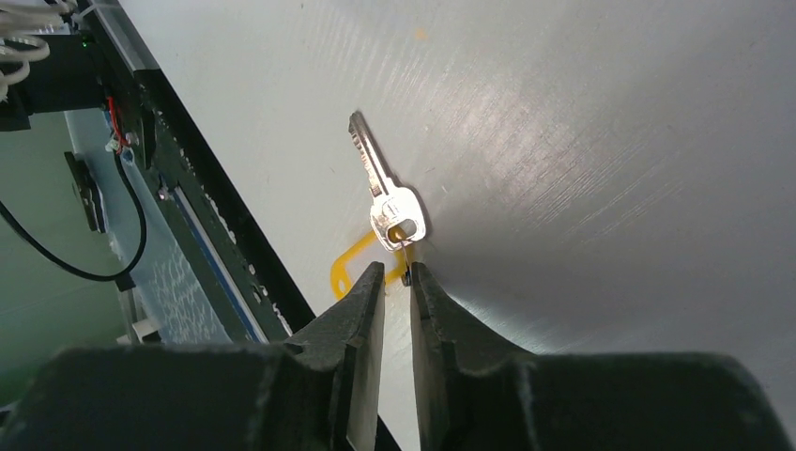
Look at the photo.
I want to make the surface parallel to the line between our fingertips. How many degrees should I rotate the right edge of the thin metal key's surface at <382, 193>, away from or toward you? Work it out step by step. Normal (right, down, forward): (-0.63, 0.15, -0.76)
Line between the fingertips: (1.00, 0.00, 0.00)
Result: Turn it away from me by 39 degrees.
